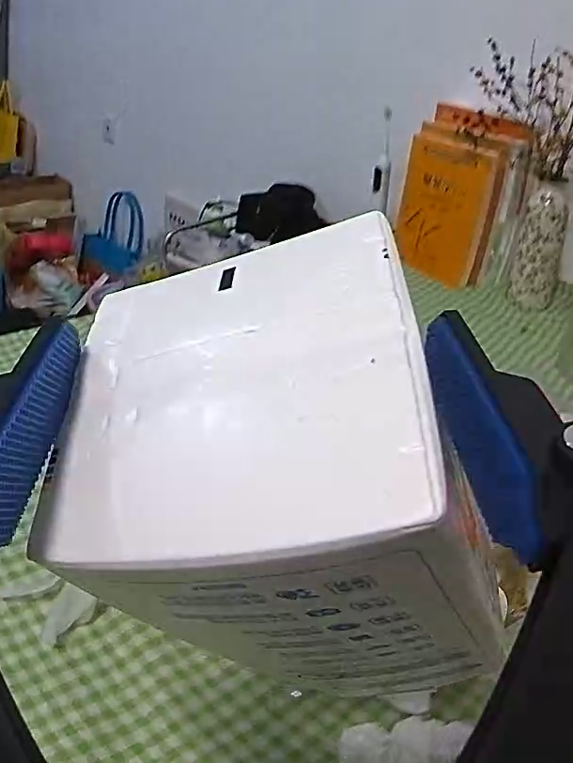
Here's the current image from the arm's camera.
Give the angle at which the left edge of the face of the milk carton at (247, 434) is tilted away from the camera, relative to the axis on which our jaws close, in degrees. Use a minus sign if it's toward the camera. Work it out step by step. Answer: Normal (right, down, forward): x=-0.34, y=-0.59, z=-0.73
Line between the fingertips: x=1.00, y=-0.01, z=0.08
Result: 23
